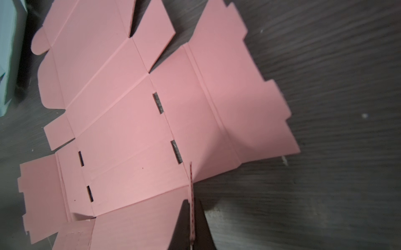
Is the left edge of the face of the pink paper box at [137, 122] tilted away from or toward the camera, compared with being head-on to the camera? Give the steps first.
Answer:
Normal (right, down, forward): x=-0.39, y=0.03, z=-0.92
Result: away
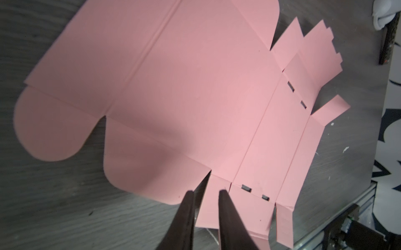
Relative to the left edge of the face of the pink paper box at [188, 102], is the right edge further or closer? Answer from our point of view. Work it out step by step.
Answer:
Normal (right, down, forward): x=0.45, y=0.14, z=-0.88
Result: further
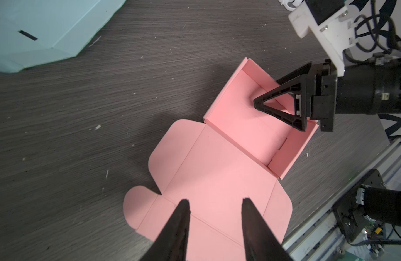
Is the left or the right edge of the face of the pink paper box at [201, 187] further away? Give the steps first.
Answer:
Normal (right, down, forward): x=0.23, y=-0.10, z=-0.97
Result: right
